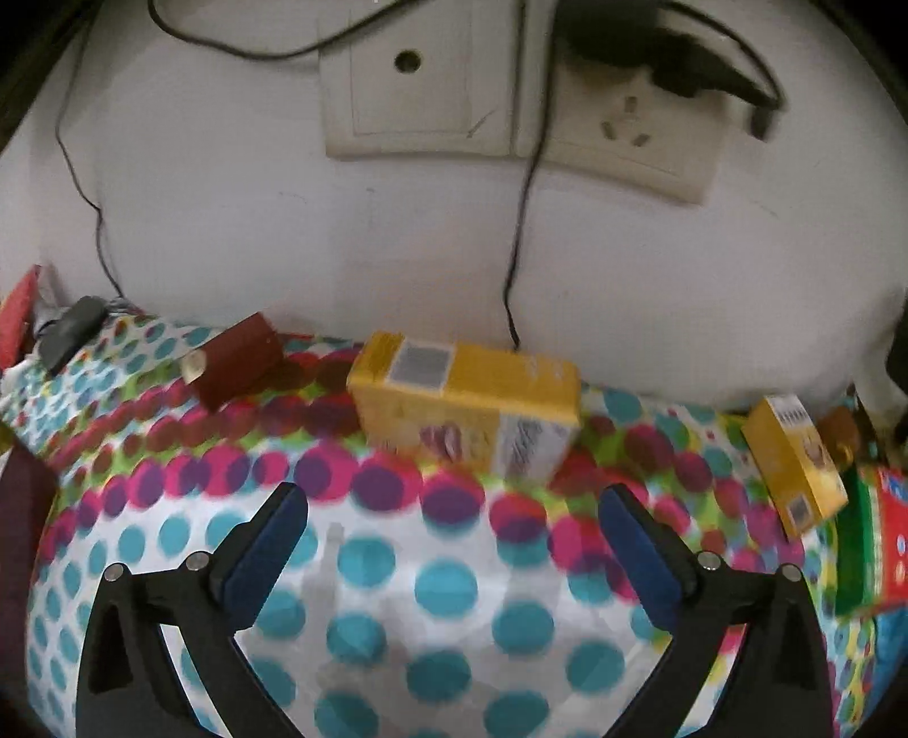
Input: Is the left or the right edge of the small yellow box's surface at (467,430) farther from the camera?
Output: Left
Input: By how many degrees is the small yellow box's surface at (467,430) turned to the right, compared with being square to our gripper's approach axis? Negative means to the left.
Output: -14
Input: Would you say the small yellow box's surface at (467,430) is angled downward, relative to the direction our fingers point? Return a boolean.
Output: True
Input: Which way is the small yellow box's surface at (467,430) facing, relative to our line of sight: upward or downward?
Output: Down
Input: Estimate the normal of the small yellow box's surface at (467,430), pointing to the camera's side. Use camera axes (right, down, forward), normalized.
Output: [-0.20, 0.66, -0.72]
